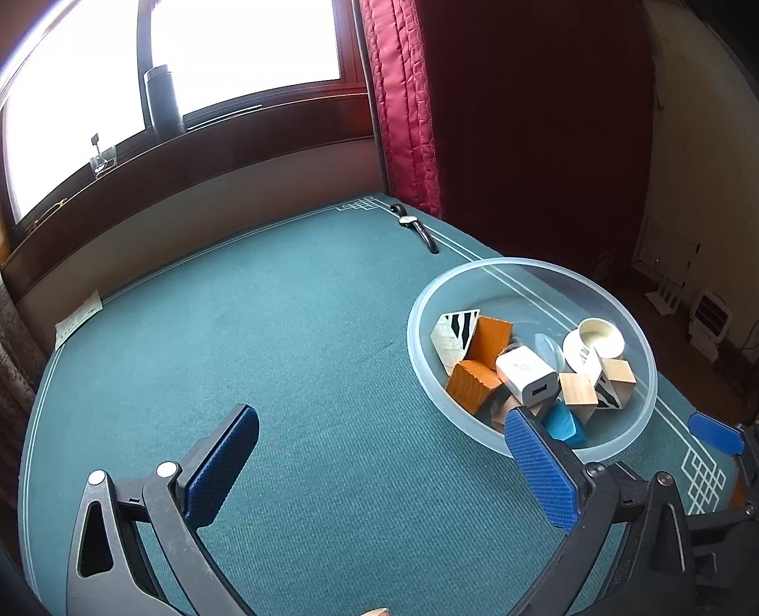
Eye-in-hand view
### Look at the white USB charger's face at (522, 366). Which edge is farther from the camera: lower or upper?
upper

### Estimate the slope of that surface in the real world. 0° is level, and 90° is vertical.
15°

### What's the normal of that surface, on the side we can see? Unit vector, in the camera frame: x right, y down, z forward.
[-0.22, -0.87, -0.45]

